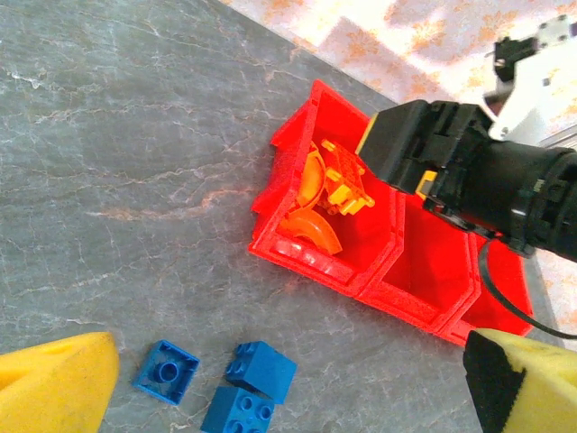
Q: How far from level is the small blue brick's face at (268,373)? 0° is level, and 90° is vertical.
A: 0°
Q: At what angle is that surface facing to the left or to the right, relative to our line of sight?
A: 31° right
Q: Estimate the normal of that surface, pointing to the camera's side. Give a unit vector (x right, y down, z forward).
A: (0.55, -0.36, -0.75)
